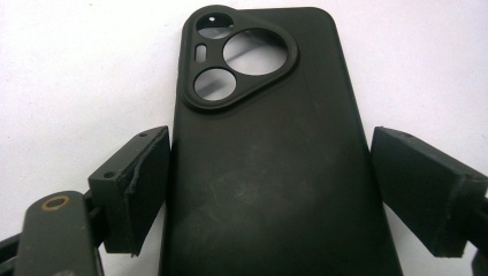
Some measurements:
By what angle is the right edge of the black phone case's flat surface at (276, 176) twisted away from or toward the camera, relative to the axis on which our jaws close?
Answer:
2° toward
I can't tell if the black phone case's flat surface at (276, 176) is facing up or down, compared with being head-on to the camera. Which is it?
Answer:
up
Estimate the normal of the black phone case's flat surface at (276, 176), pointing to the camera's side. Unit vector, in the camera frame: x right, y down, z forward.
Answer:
[-0.04, -0.38, -0.93]
